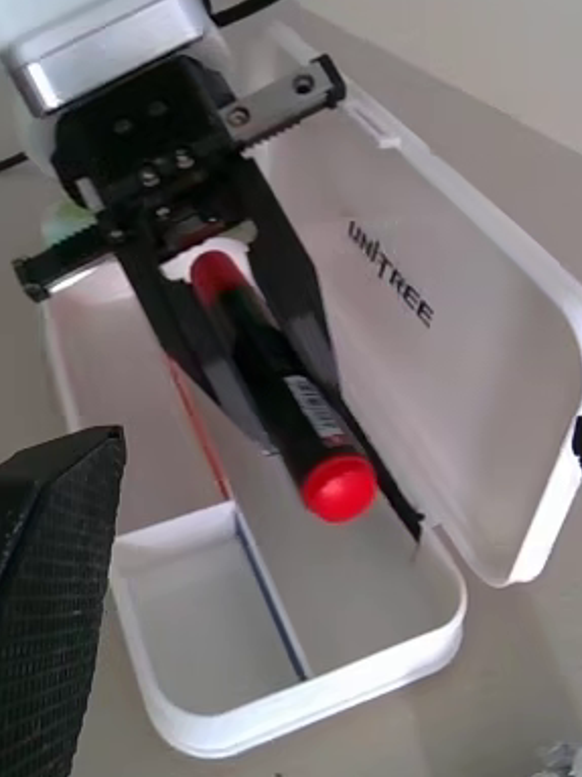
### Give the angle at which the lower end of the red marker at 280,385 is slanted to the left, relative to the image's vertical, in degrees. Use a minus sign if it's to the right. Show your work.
Ends: lower 357,517; upper 203,254
Result: -30

